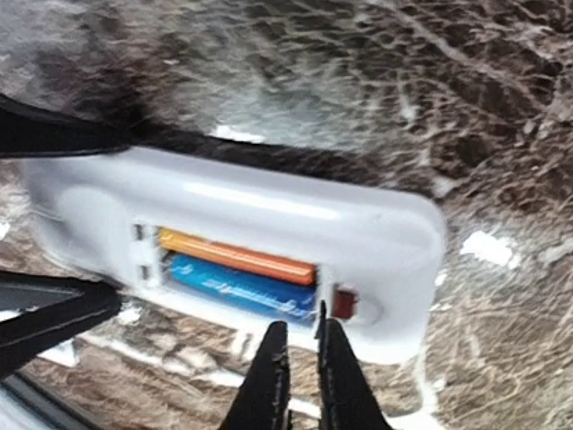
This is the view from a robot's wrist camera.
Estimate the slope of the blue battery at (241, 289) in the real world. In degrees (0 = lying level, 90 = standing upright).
2 deg
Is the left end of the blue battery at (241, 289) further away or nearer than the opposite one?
further away
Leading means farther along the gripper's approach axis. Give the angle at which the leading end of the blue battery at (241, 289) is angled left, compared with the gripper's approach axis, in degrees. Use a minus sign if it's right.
71
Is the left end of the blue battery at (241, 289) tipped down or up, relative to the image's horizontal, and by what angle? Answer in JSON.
{"direction": "up", "degrees": 17}
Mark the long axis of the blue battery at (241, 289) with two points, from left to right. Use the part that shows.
(169, 264) and (315, 309)
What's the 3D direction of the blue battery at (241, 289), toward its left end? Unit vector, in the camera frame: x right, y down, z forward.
(-0.93, -0.23, 0.27)
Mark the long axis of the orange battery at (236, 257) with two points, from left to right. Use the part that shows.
(158, 236) and (316, 275)
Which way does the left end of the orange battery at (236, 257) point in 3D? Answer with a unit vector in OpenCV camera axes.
(-0.94, -0.18, 0.28)
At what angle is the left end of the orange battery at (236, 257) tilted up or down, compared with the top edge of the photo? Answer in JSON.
{"direction": "up", "degrees": 14}
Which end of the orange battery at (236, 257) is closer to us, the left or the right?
right
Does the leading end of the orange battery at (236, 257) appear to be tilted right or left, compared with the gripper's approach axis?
left
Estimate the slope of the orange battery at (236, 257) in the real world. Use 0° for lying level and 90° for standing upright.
1 deg
